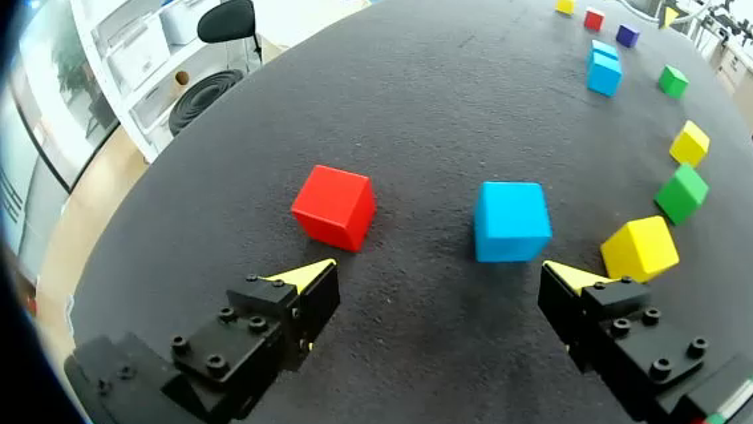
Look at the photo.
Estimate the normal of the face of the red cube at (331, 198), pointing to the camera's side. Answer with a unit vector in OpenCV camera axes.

x=-0.13, y=-0.48, z=-0.87

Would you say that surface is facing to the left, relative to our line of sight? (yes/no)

Yes.

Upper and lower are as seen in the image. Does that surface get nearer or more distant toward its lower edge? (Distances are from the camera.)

Nearer.

